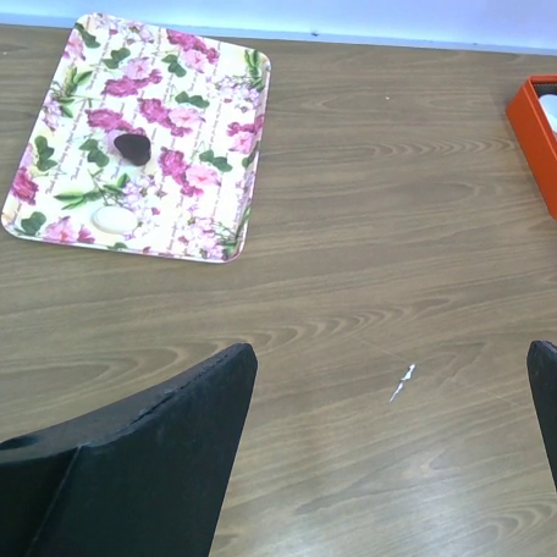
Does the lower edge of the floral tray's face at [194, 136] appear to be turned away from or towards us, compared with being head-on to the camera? towards us
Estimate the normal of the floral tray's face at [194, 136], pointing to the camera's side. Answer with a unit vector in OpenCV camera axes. (0.07, -0.41, -0.91)
